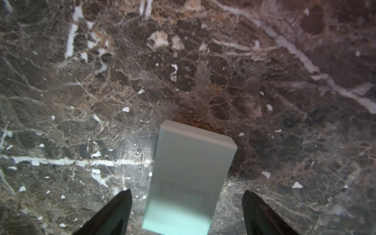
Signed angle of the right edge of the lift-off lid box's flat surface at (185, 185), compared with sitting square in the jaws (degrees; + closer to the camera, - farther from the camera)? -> 3
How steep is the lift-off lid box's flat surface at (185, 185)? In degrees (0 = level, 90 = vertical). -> 1 degree.
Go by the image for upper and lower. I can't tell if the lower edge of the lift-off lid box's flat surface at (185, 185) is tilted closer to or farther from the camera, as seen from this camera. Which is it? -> Farther.
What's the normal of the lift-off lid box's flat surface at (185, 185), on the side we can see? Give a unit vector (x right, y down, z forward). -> x=-0.05, y=0.18, z=-0.98
